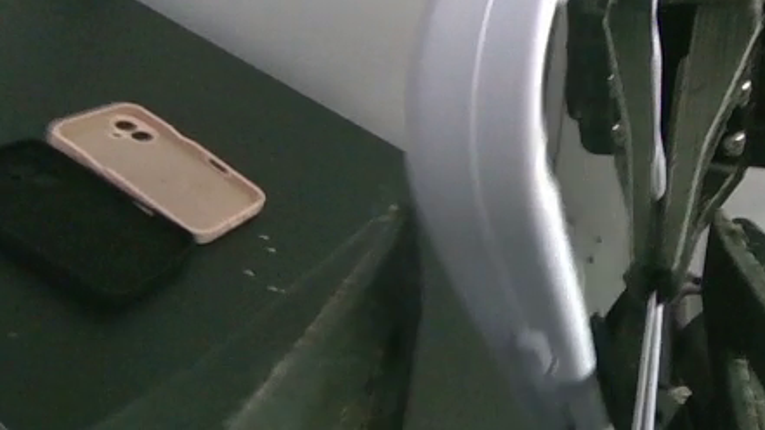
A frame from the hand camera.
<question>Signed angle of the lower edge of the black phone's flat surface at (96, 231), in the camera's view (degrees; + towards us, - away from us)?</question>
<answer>48</answer>
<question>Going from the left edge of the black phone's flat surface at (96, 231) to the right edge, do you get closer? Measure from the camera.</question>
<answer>no</answer>
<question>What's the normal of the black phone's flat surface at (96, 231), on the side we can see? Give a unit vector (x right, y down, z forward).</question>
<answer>(0.35, -0.75, -0.56)</answer>
